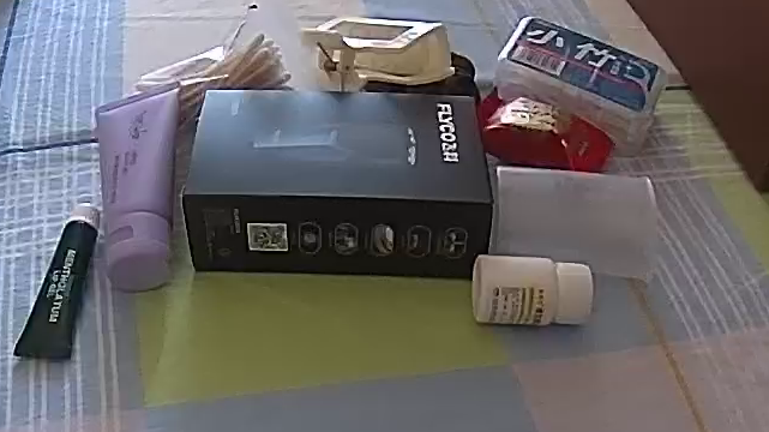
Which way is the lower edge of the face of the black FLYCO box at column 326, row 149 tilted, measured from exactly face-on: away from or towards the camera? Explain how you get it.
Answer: Normal (right, down, forward): x=0.05, y=-0.74, z=-0.67
Result: towards
